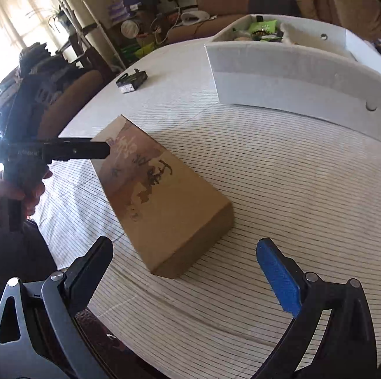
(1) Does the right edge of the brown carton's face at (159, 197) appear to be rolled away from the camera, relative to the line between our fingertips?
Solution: no
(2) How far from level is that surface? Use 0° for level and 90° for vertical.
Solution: 2 degrees
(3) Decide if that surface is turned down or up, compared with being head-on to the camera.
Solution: up
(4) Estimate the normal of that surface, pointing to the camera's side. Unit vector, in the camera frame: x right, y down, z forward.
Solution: (-0.25, -0.52, -0.82)
